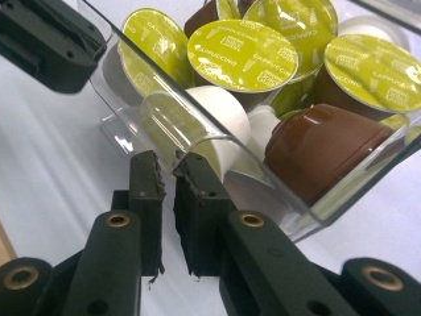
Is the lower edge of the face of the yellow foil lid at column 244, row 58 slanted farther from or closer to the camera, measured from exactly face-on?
Closer.
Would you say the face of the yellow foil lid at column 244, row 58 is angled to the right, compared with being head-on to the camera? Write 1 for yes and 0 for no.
1
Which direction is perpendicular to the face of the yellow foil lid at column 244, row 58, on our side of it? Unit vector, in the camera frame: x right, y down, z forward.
x=0.18, y=-0.49, z=-0.85
